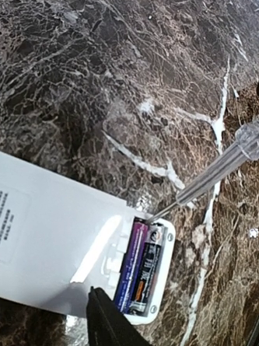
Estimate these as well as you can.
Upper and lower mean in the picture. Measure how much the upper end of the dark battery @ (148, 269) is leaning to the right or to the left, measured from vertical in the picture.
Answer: Right by 14°
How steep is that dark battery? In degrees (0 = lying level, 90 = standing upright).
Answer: 1°
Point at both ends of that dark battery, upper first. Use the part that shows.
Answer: (158, 224) and (136, 314)
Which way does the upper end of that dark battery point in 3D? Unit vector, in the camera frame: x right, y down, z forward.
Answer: x=0.17, y=-0.90, z=0.41
